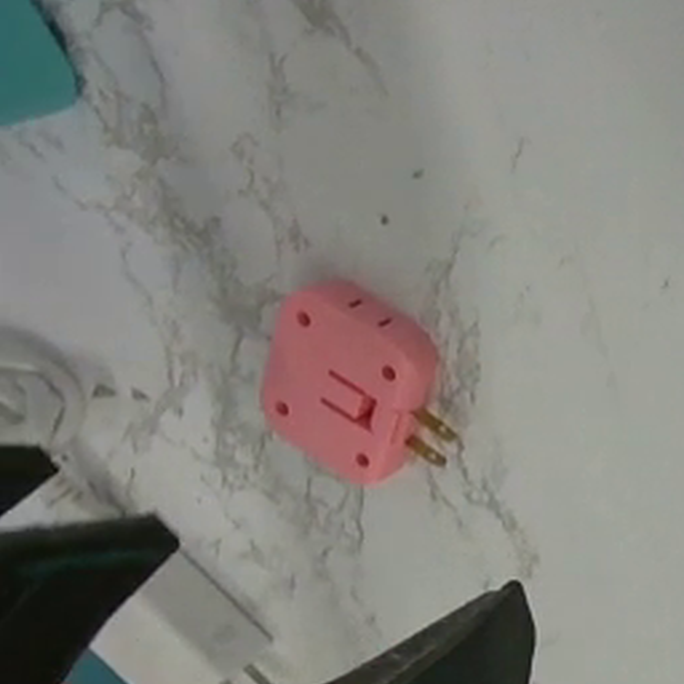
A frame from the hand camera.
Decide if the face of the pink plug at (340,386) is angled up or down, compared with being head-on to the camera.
down
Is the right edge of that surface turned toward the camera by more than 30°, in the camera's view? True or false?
true
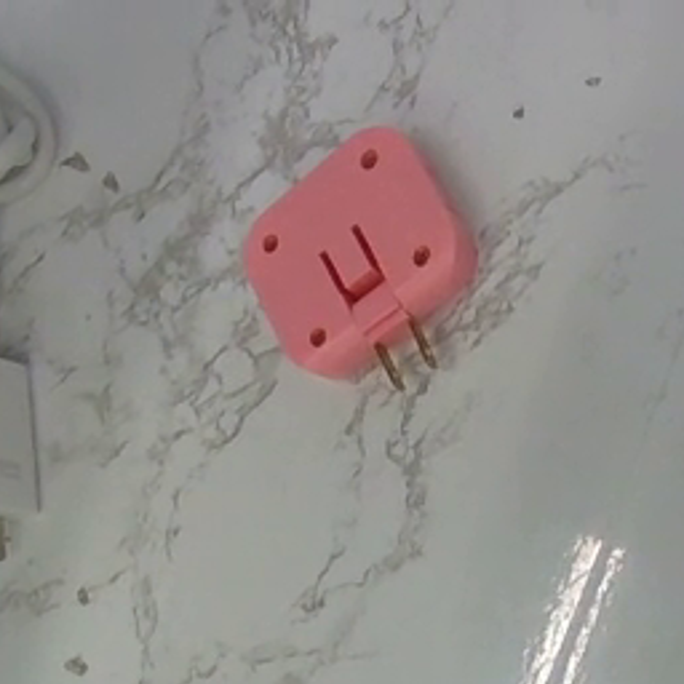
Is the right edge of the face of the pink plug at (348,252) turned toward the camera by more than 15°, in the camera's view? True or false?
true
